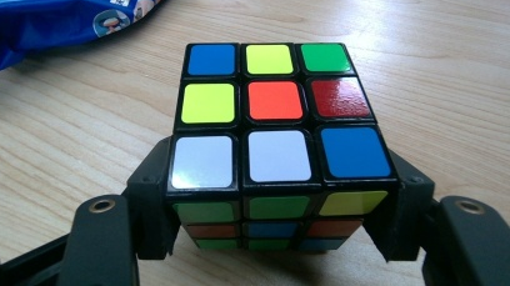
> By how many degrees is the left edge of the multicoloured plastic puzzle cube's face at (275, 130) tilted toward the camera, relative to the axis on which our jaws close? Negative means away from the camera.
-1
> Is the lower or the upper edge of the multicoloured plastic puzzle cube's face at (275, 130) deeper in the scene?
upper
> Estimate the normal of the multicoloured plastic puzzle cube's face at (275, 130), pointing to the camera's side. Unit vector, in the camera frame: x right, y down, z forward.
x=0.02, y=-0.53, z=-0.85
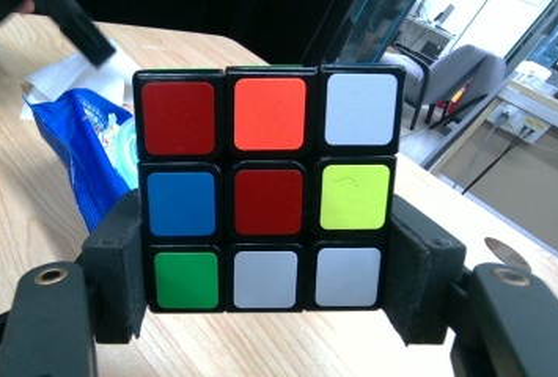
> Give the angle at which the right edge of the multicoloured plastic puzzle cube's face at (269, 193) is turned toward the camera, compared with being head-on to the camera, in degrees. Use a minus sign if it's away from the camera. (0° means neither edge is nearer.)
-6
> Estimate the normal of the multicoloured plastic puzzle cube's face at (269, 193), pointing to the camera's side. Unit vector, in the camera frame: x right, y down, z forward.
x=0.13, y=0.21, z=-0.97
